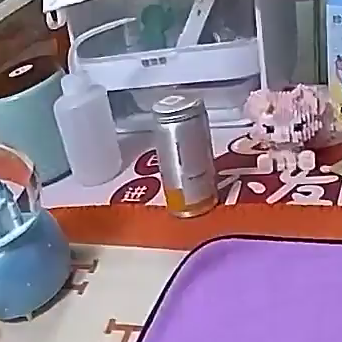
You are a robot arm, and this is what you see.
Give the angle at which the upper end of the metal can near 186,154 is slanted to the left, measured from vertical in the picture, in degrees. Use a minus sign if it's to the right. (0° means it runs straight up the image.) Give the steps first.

Ends: upper 178,93; lower 195,216
Result: 8

